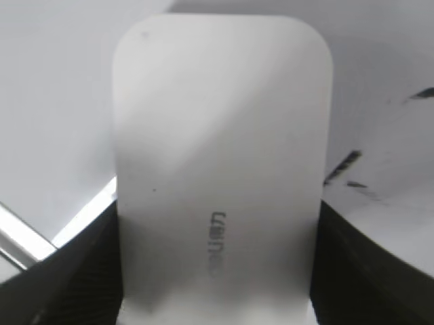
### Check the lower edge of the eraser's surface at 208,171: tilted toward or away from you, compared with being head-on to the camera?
Away

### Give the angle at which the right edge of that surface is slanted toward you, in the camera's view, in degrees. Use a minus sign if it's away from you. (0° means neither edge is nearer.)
3

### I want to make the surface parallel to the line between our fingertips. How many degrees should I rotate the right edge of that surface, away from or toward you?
Turn it 3° away from me

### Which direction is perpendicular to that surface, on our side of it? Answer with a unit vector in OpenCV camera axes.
[-0.02, 0.23, -0.97]

